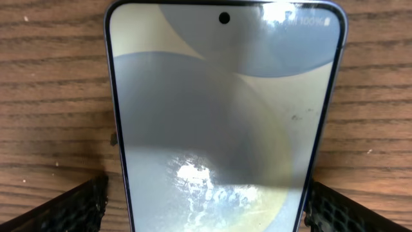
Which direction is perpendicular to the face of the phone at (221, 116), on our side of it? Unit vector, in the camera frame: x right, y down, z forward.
(-0.03, 0.36, -0.93)
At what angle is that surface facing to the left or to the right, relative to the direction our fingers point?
1 deg to the left.
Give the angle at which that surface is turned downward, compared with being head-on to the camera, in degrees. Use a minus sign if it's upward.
21
